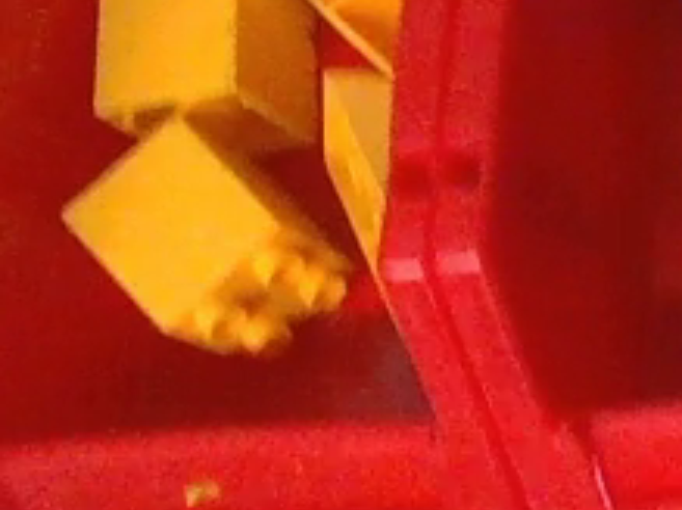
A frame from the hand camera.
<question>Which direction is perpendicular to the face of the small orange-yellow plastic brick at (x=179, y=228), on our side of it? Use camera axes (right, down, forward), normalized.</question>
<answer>x=-0.48, y=-0.29, z=-0.83</answer>
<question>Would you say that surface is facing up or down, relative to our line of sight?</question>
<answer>Up.</answer>
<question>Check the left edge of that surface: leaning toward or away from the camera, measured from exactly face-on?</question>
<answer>Away.</answer>
